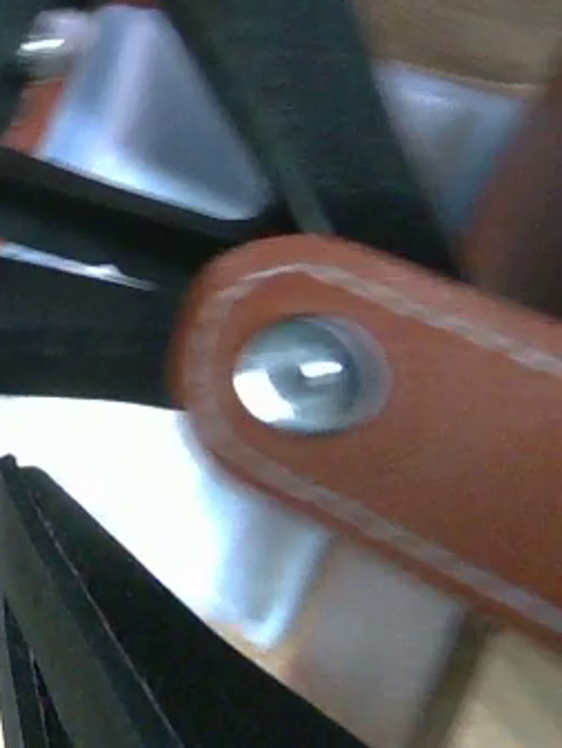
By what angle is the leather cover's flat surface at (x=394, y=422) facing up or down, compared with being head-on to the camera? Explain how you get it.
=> Normal (right, down, forward): (-0.18, 0.04, -0.98)
Result: down by 5°
